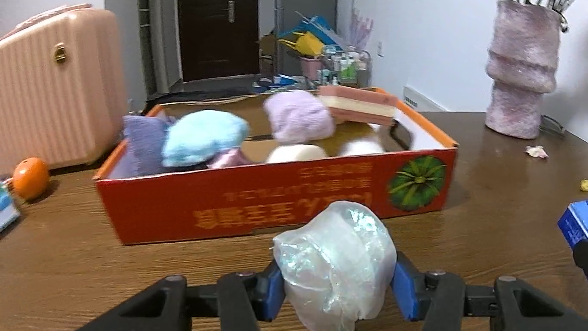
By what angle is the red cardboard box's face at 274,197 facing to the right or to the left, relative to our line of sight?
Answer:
5 degrees right
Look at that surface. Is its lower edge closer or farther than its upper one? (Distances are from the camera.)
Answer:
farther
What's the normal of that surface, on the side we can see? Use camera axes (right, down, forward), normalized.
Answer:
(0.11, 0.49, -0.86)
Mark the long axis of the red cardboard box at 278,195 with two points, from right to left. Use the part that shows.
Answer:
460,169 and 98,220
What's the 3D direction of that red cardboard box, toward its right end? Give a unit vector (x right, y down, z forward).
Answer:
(0.99, -0.13, 0.09)
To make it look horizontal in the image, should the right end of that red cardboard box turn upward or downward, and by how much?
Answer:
turn it 8 degrees down
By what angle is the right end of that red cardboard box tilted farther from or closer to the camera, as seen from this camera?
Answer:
2 degrees farther
